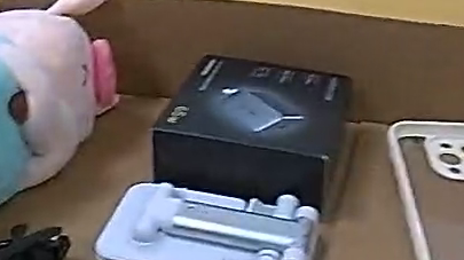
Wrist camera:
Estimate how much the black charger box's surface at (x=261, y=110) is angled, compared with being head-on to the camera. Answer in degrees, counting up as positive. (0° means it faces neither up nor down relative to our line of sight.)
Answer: 59
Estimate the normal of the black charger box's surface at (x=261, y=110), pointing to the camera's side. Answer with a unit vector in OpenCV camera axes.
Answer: (0.02, -0.85, -0.53)
